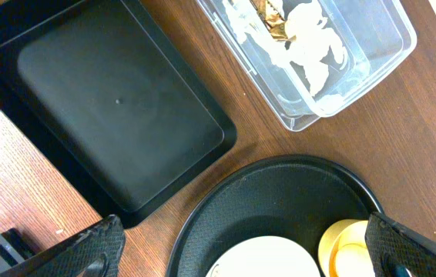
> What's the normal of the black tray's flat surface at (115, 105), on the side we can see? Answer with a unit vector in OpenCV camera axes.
(0.16, -0.03, -0.99)
